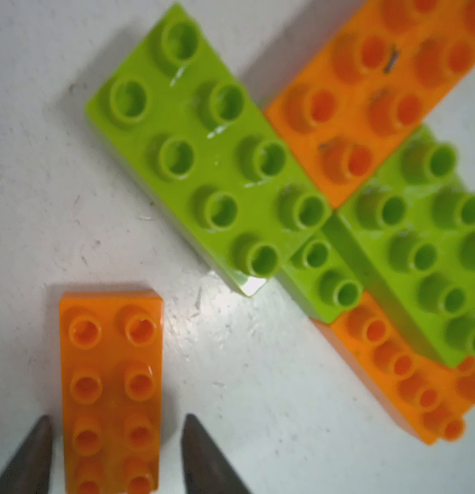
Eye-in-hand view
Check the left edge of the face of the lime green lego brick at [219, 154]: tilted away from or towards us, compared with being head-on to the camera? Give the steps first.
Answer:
Normal (right, down, forward): x=0.49, y=0.09, z=-0.87
Result: towards us
